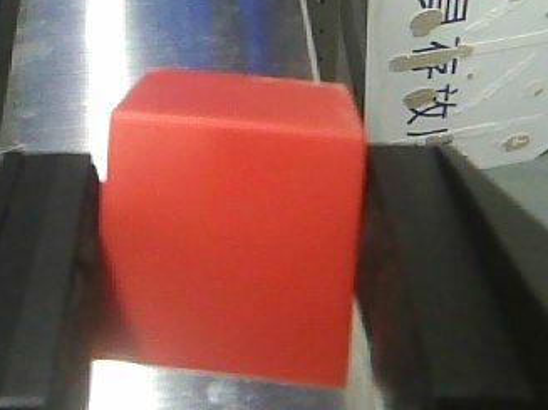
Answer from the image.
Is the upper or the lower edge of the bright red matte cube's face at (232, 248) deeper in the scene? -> Lower
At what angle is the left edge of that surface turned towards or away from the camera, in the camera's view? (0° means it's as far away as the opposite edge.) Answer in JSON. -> {"direction": "away", "degrees": 4}
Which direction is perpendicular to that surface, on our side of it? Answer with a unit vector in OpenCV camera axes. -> [-0.01, 0.36, -0.93]
